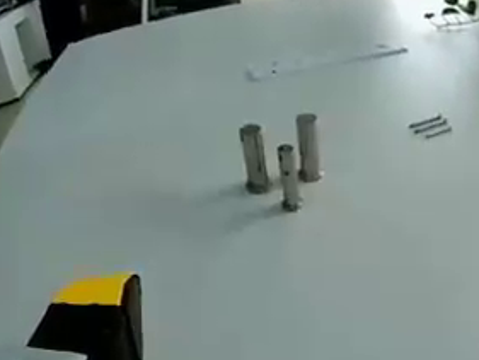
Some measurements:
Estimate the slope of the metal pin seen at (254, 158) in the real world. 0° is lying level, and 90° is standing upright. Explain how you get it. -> Ends: upper (250, 124); lower (259, 192)
Axis, lower to upper (right, down, forward): x=-0.14, y=-0.77, z=-0.62
Up: x=-0.16, y=-0.76, z=-0.62
Result: 88°.
